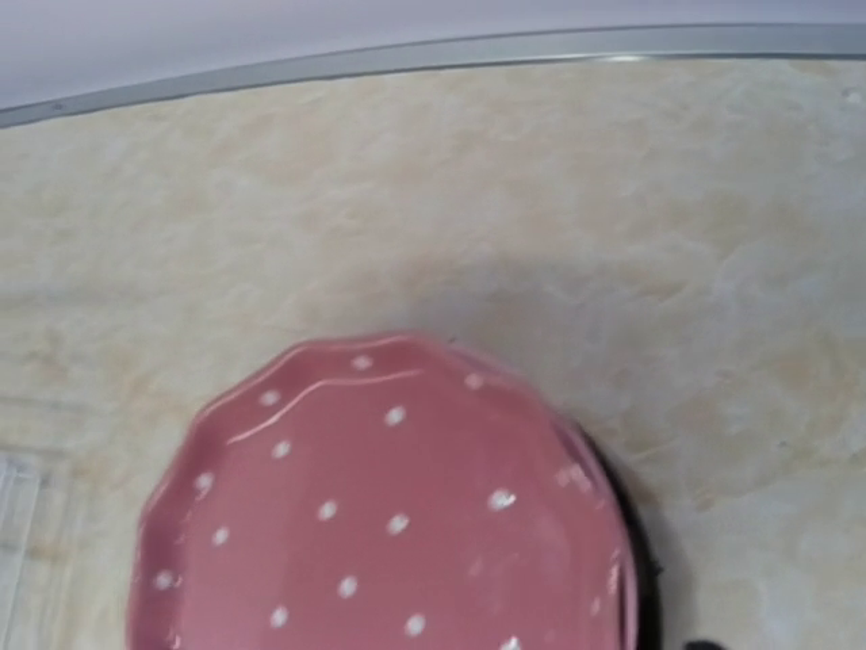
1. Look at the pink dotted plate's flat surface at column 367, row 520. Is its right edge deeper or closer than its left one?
Closer.
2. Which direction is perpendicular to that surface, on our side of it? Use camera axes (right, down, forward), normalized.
x=-0.40, y=-0.36, z=-0.84
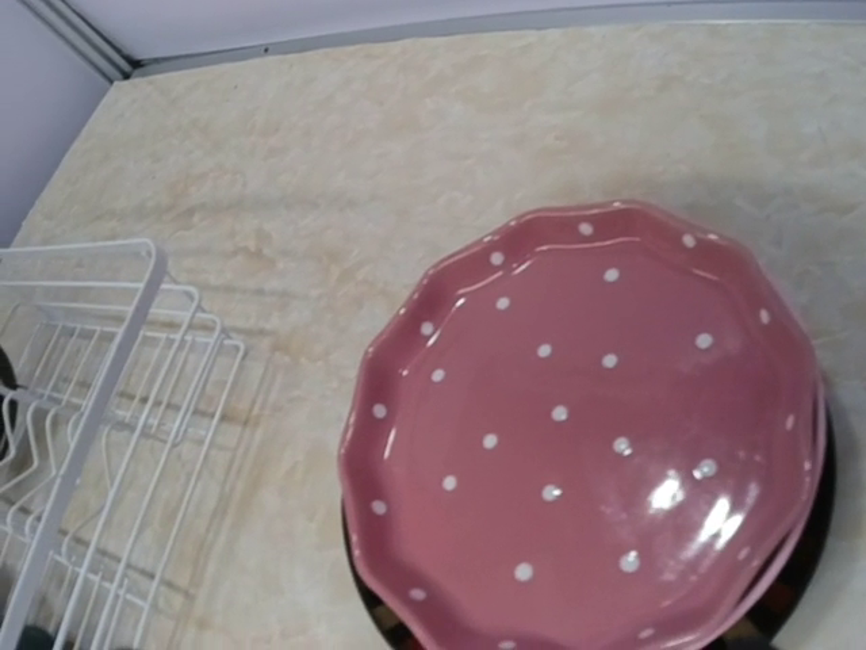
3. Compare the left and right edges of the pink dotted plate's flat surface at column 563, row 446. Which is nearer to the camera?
The right edge.
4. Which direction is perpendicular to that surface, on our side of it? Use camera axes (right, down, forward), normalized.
x=-0.50, y=-0.43, z=-0.75
